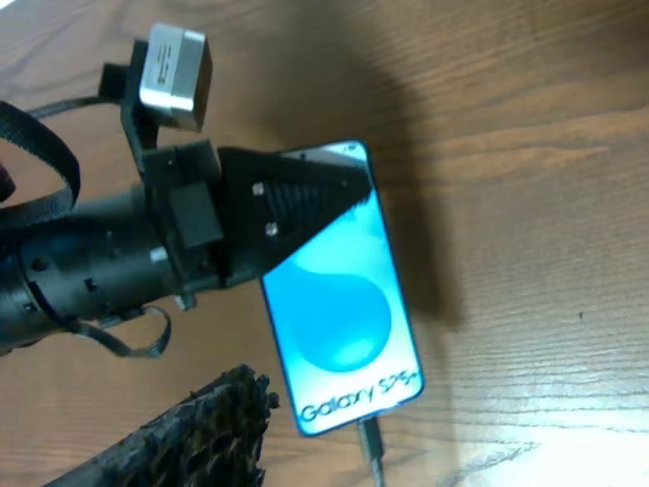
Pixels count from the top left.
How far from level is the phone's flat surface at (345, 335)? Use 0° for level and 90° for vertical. 42°
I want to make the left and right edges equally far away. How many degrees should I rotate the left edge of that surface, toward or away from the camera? turn it away from the camera by 7°
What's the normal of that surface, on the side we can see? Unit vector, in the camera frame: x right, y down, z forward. x=0.08, y=-0.10, z=-0.99
